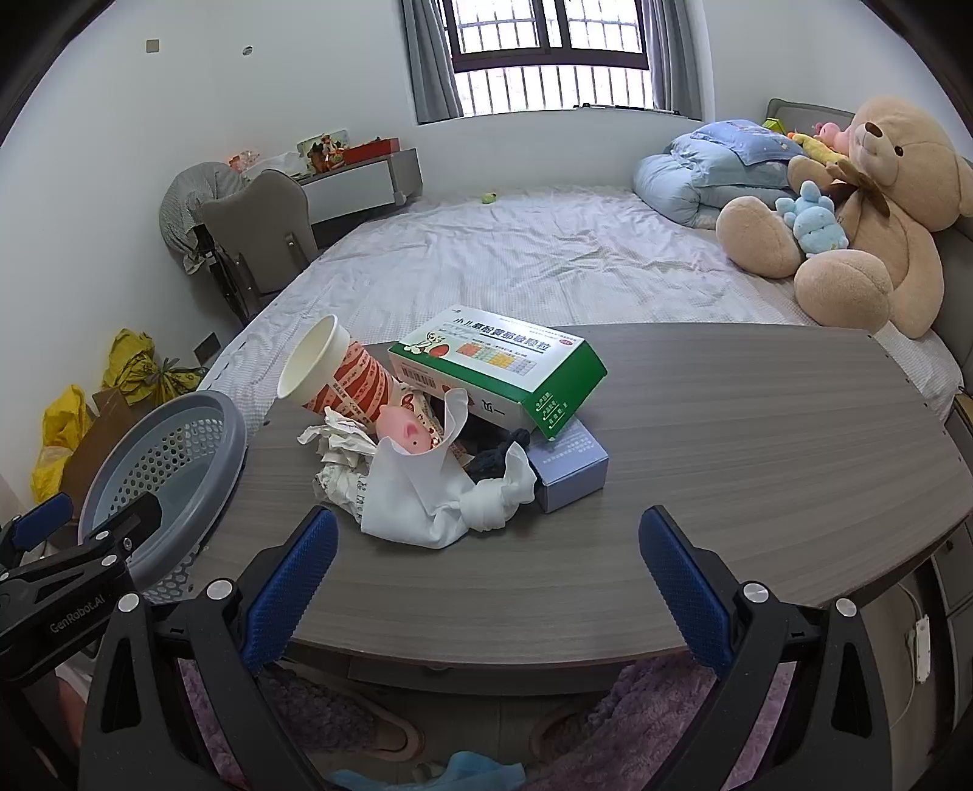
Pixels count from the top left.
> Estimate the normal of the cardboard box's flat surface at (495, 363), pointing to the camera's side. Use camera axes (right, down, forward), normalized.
[-0.15, -0.74, -0.65]
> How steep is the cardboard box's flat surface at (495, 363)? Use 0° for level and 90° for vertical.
1 degree.
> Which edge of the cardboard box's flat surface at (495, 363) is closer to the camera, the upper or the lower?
The lower edge.
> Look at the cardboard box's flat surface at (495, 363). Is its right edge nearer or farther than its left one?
Nearer.
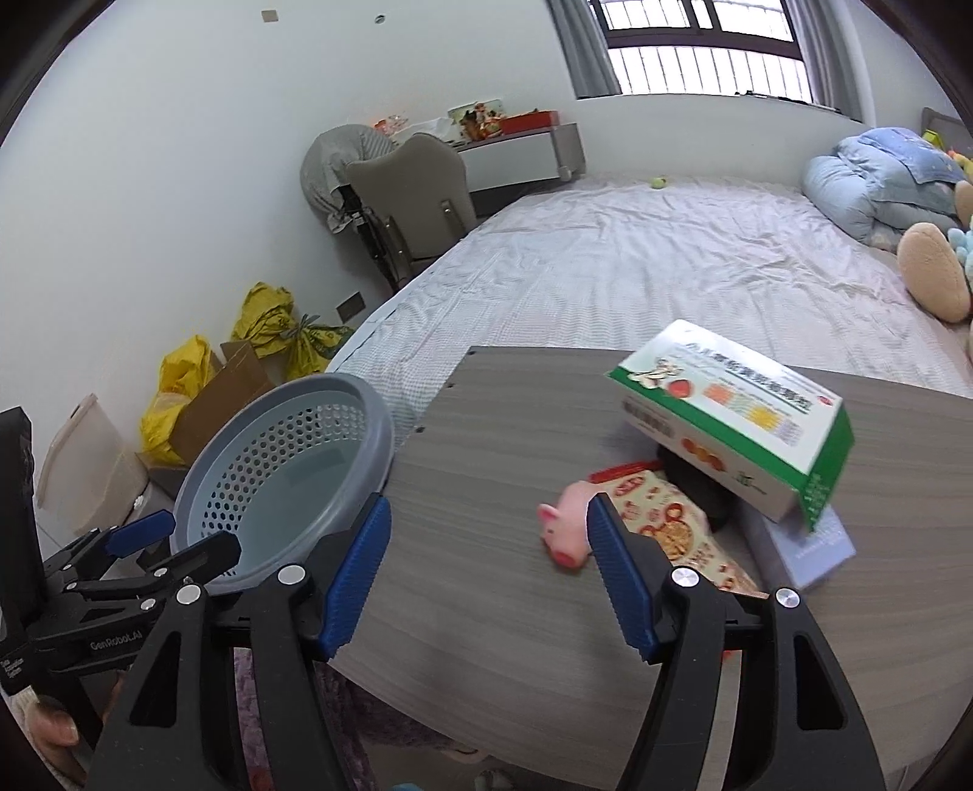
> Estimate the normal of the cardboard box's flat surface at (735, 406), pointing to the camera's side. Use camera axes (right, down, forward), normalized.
[-0.30, -0.73, -0.61]
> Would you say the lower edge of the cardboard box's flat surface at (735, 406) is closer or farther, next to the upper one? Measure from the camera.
Closer.
